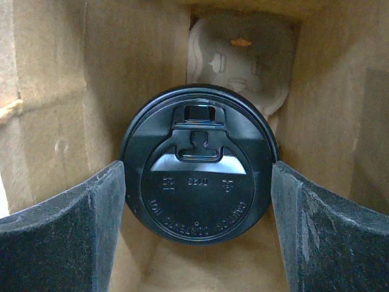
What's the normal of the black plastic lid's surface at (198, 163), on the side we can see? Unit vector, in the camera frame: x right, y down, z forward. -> x=-0.02, y=0.22, z=-0.98
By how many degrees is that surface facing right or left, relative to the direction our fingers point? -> 0°.
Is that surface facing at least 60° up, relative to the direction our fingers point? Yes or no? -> No.
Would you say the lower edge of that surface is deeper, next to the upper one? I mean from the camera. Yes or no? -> Yes.
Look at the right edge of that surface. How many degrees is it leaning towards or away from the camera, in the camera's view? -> 1° towards the camera.
